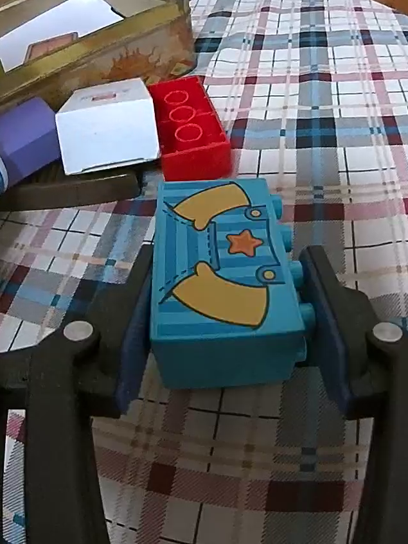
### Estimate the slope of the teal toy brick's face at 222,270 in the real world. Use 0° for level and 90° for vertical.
8 degrees

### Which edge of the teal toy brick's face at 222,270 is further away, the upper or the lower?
upper

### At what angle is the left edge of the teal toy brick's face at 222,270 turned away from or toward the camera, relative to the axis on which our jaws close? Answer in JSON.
{"direction": "away", "degrees": 1}

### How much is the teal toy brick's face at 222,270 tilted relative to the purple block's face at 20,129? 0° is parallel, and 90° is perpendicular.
9 degrees

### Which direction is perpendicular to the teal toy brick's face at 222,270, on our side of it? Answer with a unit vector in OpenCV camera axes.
(-0.06, -0.62, -0.78)

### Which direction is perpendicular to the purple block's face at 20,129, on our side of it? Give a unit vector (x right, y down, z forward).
(-0.10, -0.50, -0.86)

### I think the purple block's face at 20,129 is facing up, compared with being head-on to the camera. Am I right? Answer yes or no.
yes

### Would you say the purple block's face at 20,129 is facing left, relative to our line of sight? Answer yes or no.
yes

